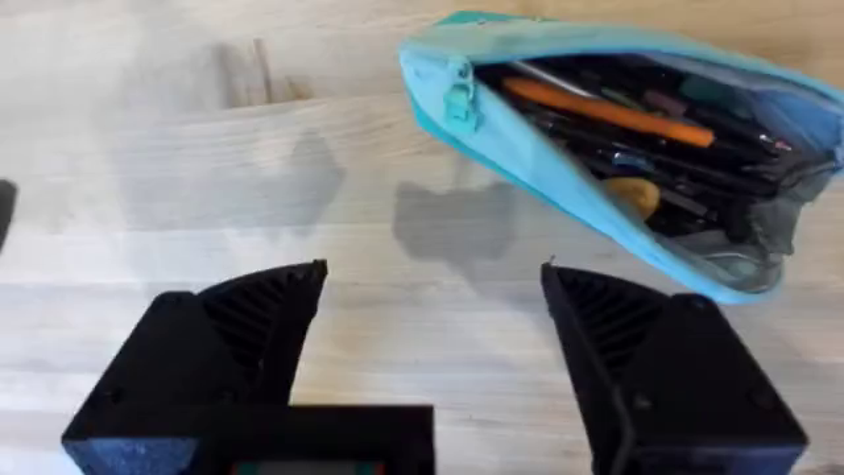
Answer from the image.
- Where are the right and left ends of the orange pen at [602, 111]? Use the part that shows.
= [713, 141] and [503, 84]
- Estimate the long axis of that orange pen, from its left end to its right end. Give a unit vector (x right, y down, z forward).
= (0.93, 0.32, -0.19)
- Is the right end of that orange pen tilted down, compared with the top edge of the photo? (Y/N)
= Y
